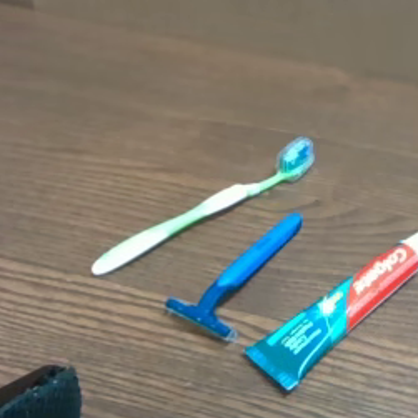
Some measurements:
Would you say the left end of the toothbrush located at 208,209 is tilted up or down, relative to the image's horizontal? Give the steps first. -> Ends: left 90,268; right 318,154
Result: down
